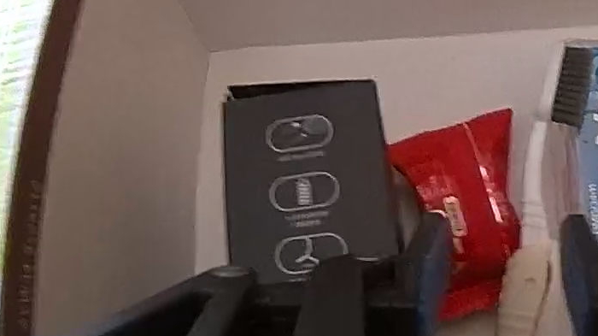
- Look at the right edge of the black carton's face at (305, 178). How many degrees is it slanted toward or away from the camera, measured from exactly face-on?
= Toward by 11°
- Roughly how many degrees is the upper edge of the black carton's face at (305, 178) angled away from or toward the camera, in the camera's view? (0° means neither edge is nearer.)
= Away by 22°
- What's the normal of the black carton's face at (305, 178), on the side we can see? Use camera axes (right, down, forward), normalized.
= [-0.18, -0.38, -0.91]
